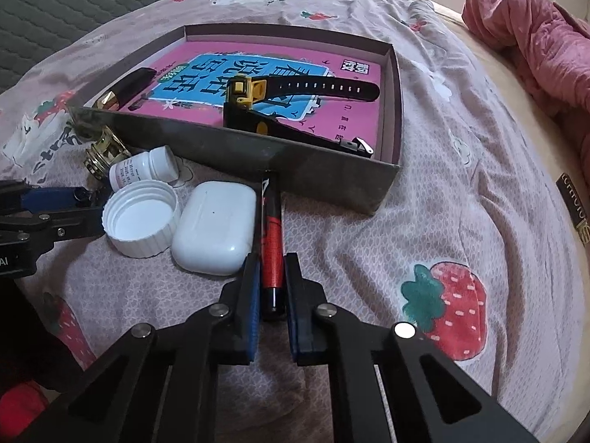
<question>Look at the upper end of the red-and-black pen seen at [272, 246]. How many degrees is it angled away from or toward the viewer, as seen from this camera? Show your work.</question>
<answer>Ends: upper [270, 171]; lower [273, 320]
Axis, lower to upper (right, down, forward): (-0.07, -0.86, 0.51)
Result: away by 28 deg</answer>
